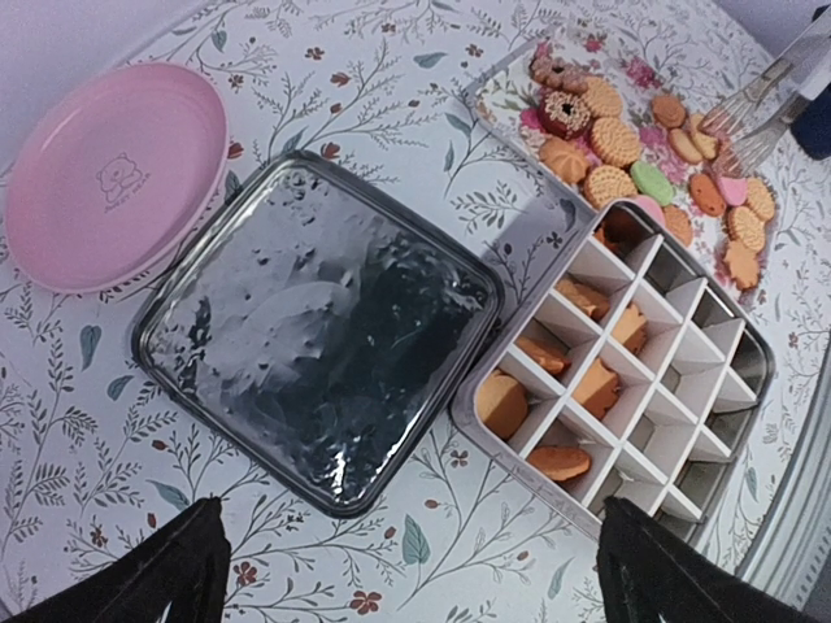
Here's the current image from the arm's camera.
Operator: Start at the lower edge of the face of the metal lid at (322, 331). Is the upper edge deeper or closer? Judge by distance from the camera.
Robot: deeper
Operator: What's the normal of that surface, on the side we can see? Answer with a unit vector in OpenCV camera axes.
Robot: [0.12, -0.25, -0.96]
